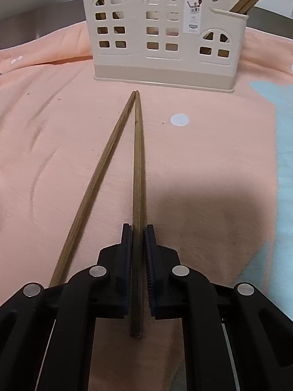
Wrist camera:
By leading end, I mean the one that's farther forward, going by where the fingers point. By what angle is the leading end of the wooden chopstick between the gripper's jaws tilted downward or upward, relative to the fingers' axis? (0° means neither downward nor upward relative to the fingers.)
37° up

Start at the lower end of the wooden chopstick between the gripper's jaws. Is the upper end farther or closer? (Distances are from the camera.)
farther

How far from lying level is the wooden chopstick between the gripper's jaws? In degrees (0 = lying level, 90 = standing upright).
1°

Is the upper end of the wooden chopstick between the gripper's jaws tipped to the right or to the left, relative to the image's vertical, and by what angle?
0°

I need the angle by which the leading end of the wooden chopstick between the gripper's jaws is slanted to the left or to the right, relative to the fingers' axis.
1° right

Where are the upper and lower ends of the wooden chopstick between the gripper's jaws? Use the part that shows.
(139, 91) and (137, 336)

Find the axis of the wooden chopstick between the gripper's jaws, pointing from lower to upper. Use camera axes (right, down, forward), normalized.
[-0.02, -0.83, 0.55]

